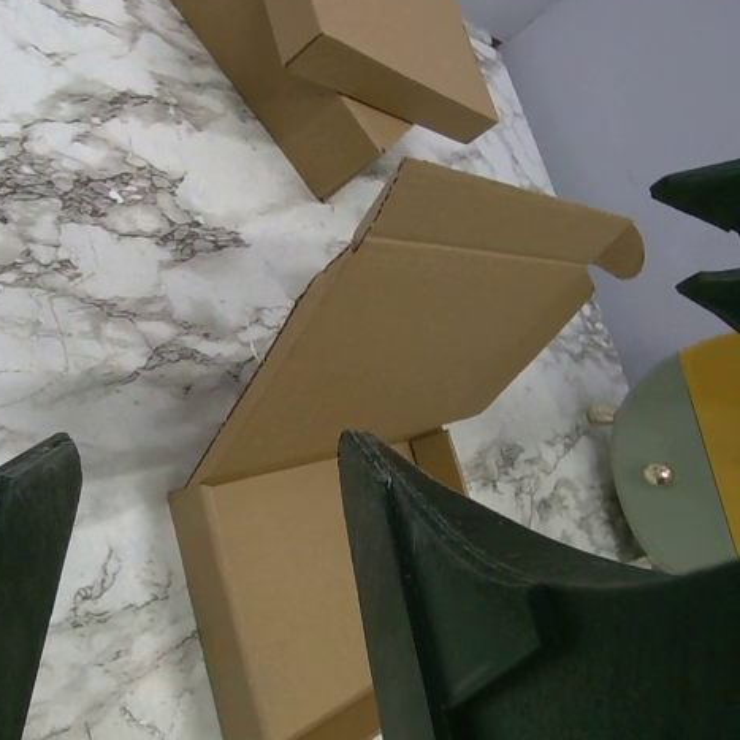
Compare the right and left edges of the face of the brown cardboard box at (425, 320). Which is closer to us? The left edge.
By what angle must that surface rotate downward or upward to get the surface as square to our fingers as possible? Turn it upward by 4°.
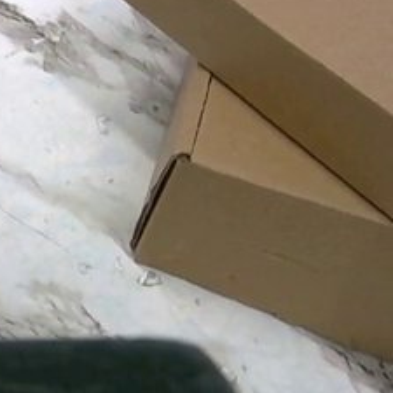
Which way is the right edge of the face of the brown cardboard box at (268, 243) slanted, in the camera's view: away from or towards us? Towards us.
